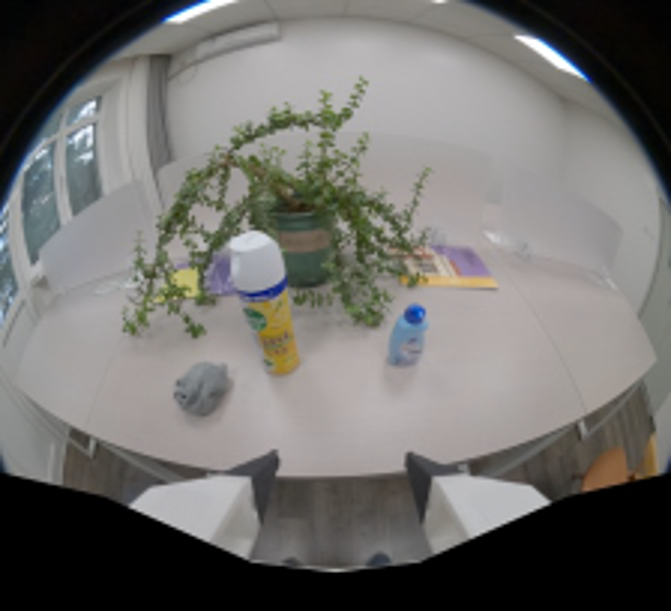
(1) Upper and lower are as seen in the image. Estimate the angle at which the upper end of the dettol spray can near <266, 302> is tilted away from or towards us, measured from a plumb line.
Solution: 4° away from us
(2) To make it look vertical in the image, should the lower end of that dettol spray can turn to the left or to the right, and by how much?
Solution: Turn it 15° to the left
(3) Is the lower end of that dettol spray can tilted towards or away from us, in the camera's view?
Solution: Away from us
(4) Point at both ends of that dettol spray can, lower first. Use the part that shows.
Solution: <286, 372> and <248, 232>
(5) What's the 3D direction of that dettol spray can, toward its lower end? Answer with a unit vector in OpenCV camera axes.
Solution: x=0.06, y=0.79, z=0.61
